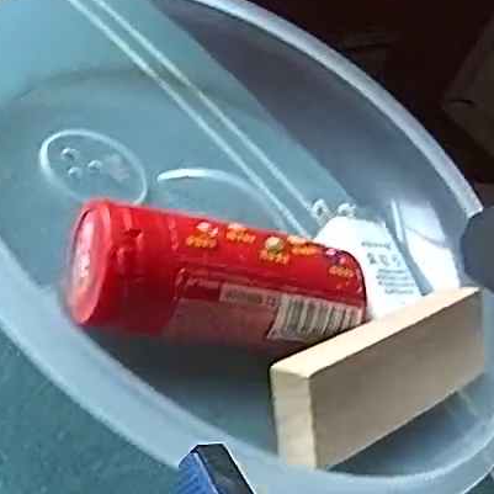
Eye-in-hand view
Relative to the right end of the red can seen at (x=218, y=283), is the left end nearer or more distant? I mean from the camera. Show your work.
Ends: left (x=68, y=260); right (x=367, y=305)
Axis, right to left (right, down, forward): (-0.82, -0.14, -0.55)
Result: Nearer.
